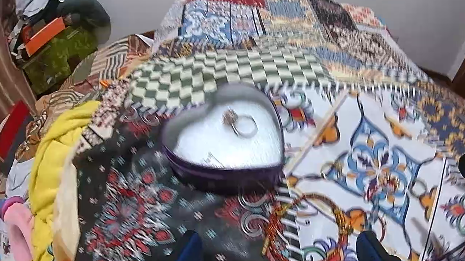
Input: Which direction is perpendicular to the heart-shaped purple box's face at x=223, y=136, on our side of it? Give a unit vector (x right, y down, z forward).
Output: (-0.07, -0.66, -0.75)
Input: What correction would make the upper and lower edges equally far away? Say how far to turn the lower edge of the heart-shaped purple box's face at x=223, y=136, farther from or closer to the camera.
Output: turn it farther from the camera by 40 degrees
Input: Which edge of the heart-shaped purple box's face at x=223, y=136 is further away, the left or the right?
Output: left
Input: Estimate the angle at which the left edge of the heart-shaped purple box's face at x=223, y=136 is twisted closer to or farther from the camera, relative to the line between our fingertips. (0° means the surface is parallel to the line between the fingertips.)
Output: closer by 5 degrees
